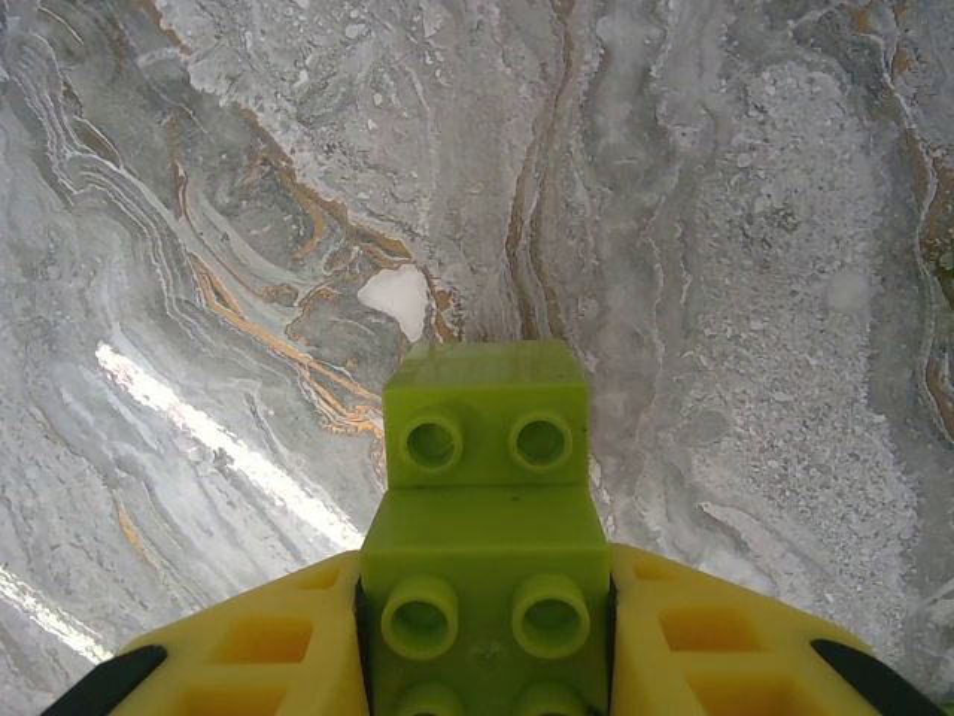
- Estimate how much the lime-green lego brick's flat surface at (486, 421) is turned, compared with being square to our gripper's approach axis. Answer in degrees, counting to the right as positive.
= -1
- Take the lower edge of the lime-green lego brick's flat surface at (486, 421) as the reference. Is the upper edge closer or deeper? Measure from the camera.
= closer
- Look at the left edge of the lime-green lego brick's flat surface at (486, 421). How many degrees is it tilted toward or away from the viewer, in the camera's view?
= 0°
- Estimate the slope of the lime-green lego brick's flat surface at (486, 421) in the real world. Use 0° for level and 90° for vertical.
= 3°
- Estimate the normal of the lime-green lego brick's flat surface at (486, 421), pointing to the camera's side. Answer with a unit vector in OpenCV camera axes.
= x=-0.02, y=0.12, z=-0.99
